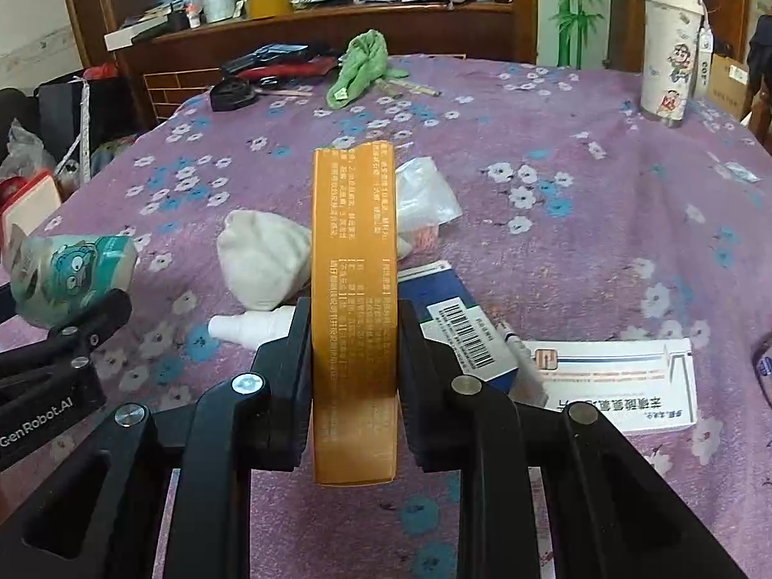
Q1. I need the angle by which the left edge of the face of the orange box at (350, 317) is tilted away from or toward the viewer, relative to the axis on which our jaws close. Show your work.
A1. Normal (right, down, forward): x=0.14, y=-0.05, z=-0.99
Line between the fingertips: x=1.00, y=-0.01, z=0.09
Result: Toward by 3 degrees

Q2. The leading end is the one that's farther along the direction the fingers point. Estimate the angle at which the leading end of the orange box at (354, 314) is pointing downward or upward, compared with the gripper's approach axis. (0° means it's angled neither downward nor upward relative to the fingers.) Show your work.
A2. Ends: upper (354, 141); lower (353, 486)
Axis, lower to upper (right, down, forward): x=-0.01, y=-1.00, z=0.05
Fingers: x=-0.09, y=-0.45, z=0.89
Result: Up by 61 degrees

